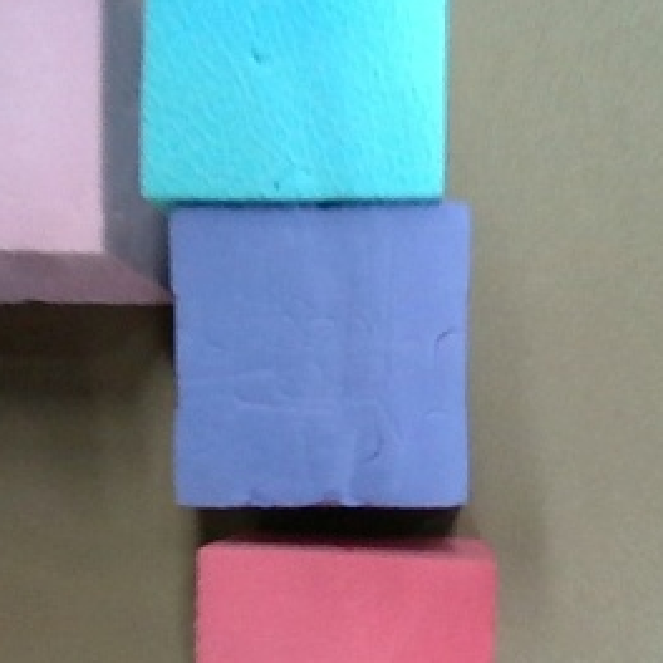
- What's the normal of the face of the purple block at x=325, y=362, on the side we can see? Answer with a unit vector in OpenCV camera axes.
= x=-0.14, y=-0.14, z=-0.98
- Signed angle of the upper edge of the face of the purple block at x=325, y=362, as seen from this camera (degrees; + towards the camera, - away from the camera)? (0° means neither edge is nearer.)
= -7
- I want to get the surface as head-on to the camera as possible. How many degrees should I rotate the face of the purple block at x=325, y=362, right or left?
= Turn it 8° right.
